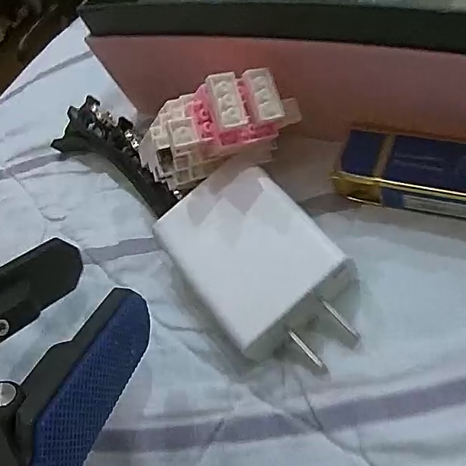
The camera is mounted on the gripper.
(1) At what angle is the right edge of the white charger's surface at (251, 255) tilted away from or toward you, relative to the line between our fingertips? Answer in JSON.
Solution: {"direction": "toward", "degrees": 10}
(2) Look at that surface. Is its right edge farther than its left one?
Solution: No
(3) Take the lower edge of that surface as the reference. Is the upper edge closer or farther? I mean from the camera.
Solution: Farther
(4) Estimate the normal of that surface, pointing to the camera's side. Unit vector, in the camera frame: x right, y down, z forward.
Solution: (-0.37, -0.37, -0.85)
